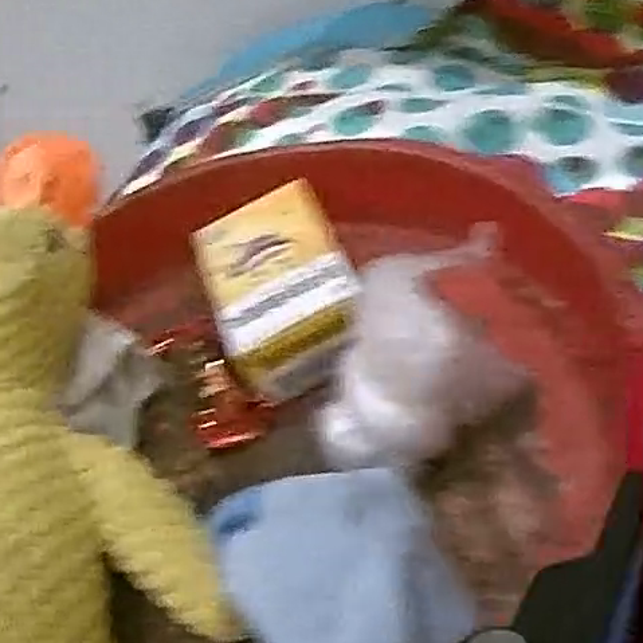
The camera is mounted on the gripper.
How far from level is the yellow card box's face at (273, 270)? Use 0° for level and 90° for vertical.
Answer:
1°
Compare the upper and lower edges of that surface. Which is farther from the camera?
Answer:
The upper edge
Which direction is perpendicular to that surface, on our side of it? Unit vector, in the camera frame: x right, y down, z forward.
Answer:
x=-0.34, y=-0.68, z=-0.65
